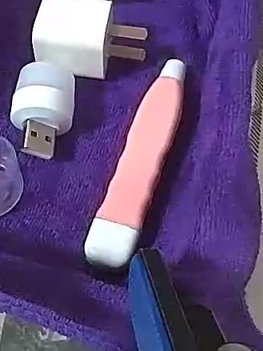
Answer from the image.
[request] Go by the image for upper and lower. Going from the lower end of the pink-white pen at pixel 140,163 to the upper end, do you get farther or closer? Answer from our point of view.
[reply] Farther.
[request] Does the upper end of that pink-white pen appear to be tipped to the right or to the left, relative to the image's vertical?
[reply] Right.
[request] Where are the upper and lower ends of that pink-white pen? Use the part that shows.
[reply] 177,59 and 100,267
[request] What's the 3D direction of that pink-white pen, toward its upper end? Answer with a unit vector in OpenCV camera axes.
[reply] (0.32, -0.84, 0.44)
